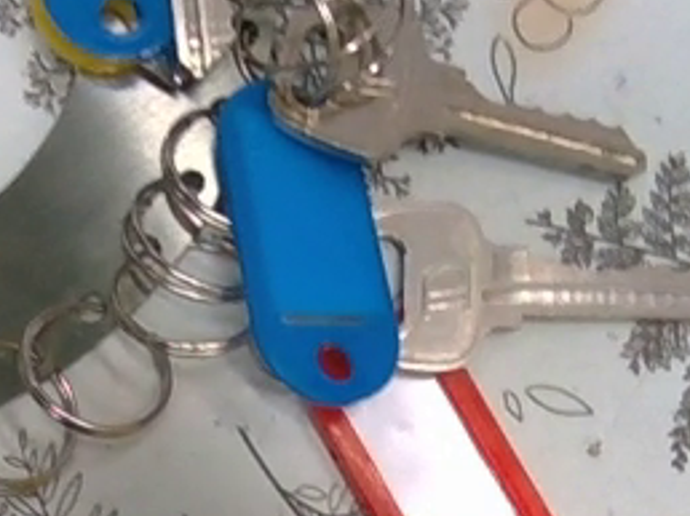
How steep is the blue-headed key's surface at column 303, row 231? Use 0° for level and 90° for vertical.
17°
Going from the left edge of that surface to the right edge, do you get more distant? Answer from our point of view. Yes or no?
Yes
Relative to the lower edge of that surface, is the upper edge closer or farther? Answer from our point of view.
Farther
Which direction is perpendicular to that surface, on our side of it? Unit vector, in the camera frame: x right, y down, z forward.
x=0.28, y=-0.42, z=-0.86
